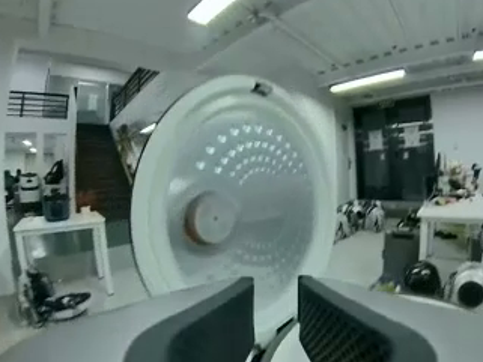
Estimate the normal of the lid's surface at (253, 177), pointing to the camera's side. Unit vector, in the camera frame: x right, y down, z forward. (0.66, -0.03, -0.75)
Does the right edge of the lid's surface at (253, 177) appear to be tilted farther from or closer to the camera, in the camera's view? Farther
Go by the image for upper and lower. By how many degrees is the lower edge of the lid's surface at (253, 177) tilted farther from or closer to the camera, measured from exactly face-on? 3 deg closer
